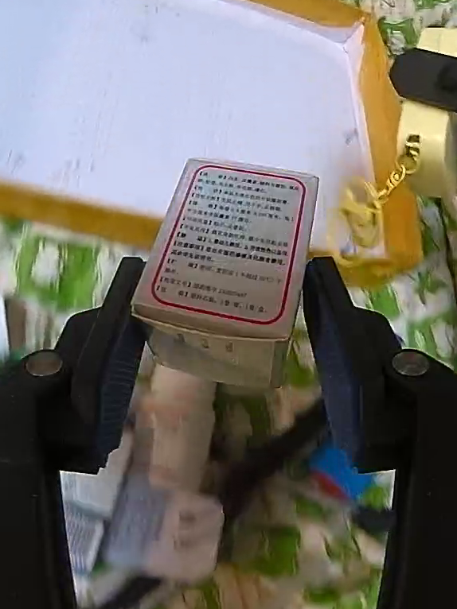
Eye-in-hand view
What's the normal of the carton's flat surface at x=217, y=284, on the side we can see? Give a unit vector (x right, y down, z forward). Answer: [0.05, -0.51, -0.86]
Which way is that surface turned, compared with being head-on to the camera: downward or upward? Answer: Up.
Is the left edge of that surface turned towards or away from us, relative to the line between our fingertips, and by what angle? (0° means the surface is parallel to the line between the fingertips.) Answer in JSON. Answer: {"direction": "towards", "degrees": 2}
